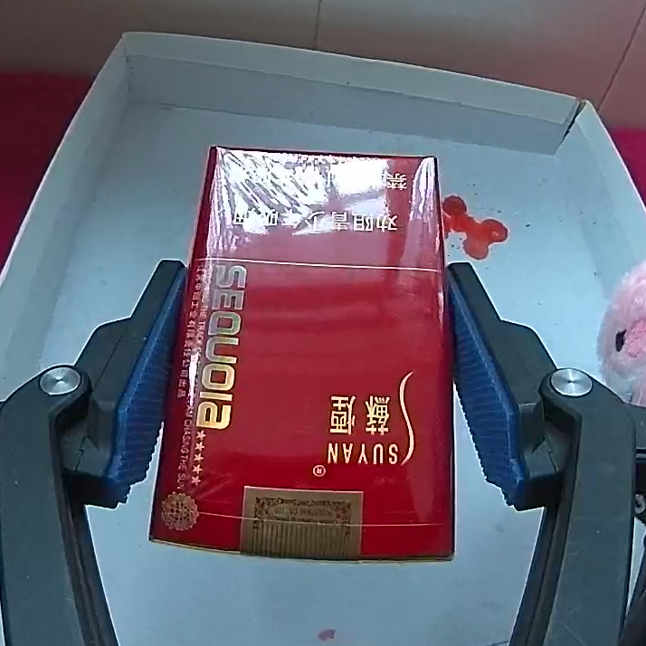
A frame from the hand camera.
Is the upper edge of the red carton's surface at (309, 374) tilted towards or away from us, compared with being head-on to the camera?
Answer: away from us
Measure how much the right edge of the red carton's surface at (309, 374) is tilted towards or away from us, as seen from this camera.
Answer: away from us by 1°
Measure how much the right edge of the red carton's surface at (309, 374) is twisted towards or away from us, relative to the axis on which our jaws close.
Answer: away from us by 1°
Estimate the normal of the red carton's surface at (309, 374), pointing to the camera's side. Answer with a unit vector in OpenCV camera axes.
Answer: (0.04, -0.32, -0.95)
